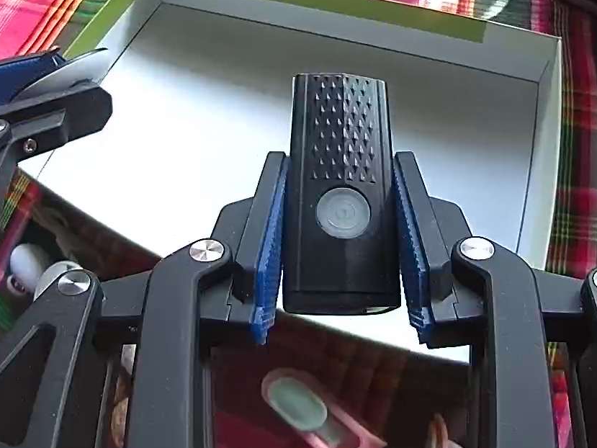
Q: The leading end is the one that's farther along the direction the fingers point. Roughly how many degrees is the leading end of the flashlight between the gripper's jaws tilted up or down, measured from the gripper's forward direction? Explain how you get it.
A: Ends: upper (342, 73); lower (342, 315)
Axis, lower to upper (right, down, forward): [0.05, -0.96, 0.29]
Fingers: [0.07, -0.60, 0.80]
Result: 36 degrees up
